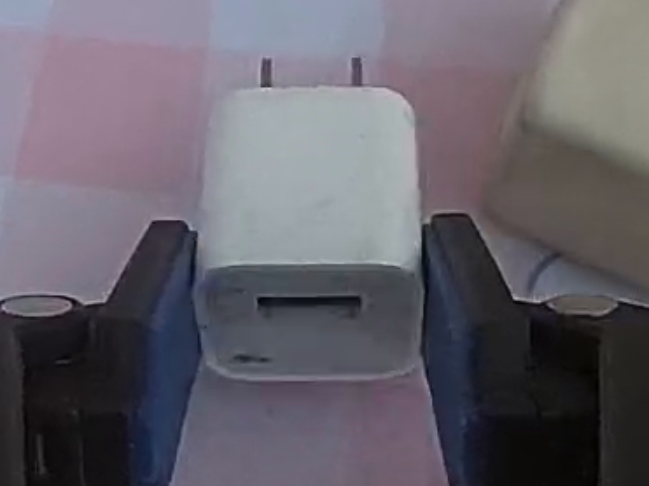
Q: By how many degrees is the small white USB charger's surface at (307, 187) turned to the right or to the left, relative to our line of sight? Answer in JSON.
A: {"direction": "left", "degrees": 3}
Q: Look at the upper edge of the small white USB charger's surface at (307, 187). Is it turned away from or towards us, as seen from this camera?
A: Away.
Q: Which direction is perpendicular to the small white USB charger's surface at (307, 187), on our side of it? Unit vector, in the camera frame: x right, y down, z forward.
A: (-0.04, -0.57, -0.82)
